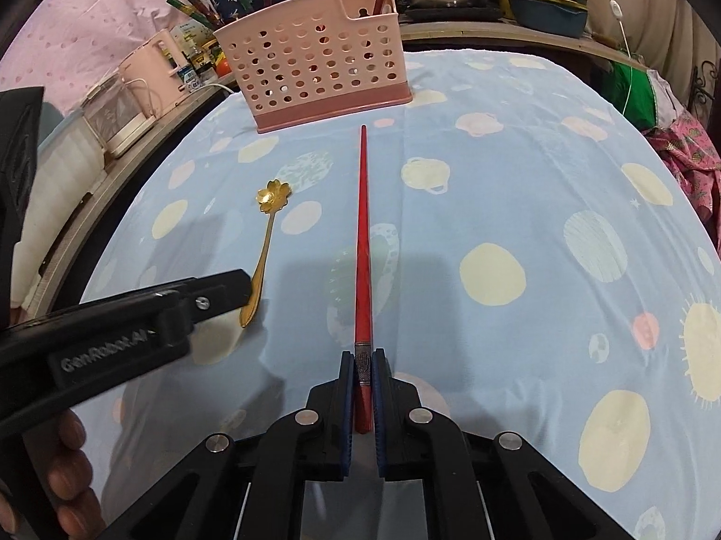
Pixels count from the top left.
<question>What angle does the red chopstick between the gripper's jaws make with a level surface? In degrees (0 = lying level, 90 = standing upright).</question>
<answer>1 deg</answer>
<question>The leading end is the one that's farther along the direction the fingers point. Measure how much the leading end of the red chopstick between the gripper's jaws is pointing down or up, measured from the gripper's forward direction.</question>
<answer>Up by 43 deg</answer>
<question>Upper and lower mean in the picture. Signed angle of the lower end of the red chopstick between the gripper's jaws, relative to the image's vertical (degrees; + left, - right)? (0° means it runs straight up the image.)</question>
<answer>0</answer>
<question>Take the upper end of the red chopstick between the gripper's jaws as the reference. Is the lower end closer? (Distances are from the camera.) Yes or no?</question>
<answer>Yes</answer>
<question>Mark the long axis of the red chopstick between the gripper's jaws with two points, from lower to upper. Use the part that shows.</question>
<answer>column 363, row 433 and column 363, row 125</answer>
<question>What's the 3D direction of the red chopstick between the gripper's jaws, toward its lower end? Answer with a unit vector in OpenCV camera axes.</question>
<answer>x=0.00, y=0.81, z=-0.59</answer>
